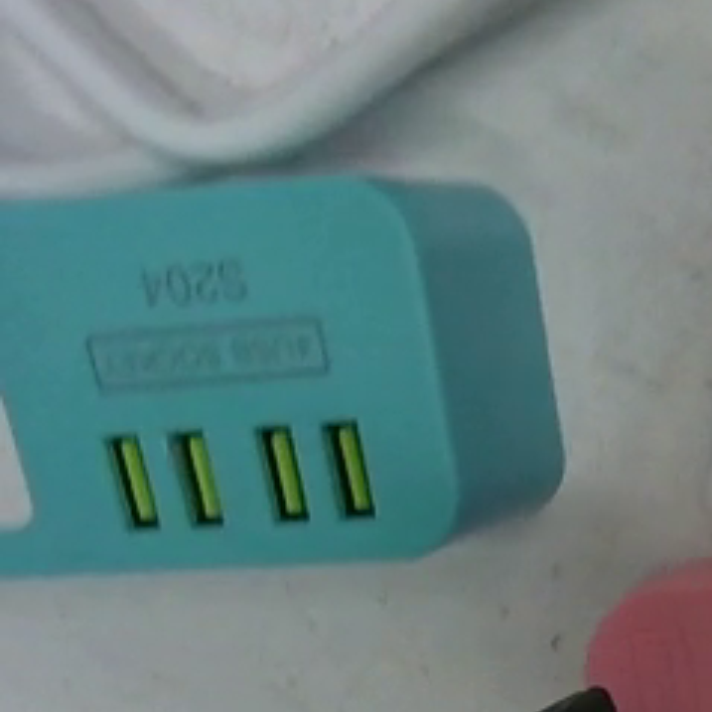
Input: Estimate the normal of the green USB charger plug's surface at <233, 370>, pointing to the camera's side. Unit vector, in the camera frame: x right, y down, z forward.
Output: x=-0.53, y=0.11, z=-0.84
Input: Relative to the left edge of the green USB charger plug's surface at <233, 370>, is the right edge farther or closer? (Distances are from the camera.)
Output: closer
